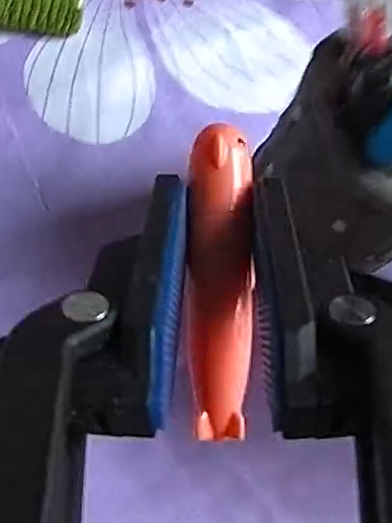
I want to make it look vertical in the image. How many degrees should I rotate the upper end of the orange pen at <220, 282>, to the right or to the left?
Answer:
turn it right by 1 degree
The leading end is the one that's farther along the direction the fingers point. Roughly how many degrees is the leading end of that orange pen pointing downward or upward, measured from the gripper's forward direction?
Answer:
up by 52 degrees
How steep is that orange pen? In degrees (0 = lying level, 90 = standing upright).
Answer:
17 degrees
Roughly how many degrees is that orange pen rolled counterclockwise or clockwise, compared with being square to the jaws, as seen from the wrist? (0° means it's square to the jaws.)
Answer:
CCW by 1 degree
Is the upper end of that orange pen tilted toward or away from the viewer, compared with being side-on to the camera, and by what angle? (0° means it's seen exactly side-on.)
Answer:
0 degrees
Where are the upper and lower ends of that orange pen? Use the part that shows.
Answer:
<217, 123> and <222, 440>
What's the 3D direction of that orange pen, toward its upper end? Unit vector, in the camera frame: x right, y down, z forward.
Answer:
x=-0.01, y=-1.00, z=0.03
